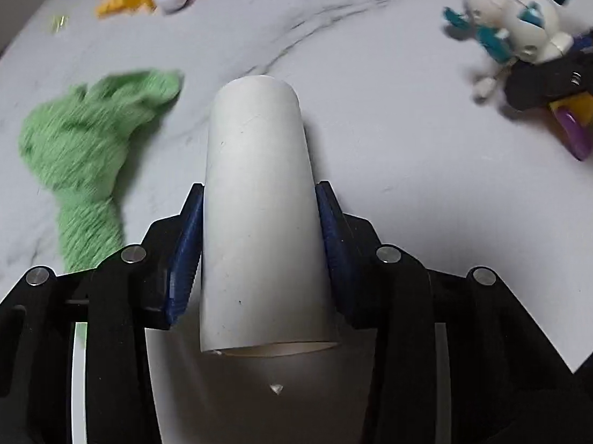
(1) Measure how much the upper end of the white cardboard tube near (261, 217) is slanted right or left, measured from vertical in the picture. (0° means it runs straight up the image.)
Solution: 3 degrees left.
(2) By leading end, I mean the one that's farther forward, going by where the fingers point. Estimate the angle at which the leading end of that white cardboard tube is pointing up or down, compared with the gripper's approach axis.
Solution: 28 degrees up.
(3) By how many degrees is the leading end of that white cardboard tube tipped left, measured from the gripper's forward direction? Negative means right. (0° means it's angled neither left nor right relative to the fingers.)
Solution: 2
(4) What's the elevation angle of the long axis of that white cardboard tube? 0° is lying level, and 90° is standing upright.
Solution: 0 degrees.
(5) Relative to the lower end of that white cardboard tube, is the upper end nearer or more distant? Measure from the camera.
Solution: More distant.
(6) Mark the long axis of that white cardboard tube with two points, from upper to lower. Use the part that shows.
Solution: (255, 75) and (267, 357)
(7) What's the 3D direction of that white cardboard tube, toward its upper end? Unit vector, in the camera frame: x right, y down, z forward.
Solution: (-0.10, -0.88, 0.47)
